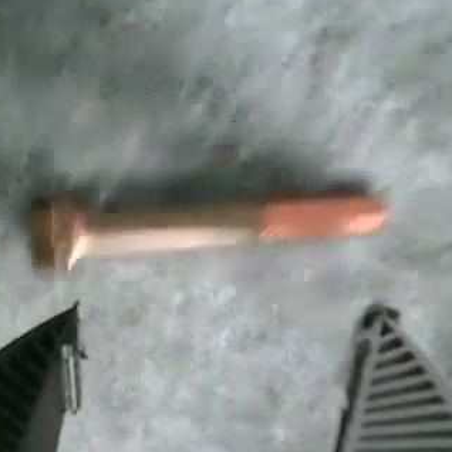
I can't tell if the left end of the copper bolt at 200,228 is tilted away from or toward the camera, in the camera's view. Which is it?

Toward the camera

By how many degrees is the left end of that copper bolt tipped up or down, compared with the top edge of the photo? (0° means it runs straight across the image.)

4° down

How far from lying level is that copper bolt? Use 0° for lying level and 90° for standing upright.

1°

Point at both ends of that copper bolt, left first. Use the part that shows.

30,241 and 386,214

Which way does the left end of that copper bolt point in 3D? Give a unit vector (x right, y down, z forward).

x=-0.98, y=0.07, z=-0.18

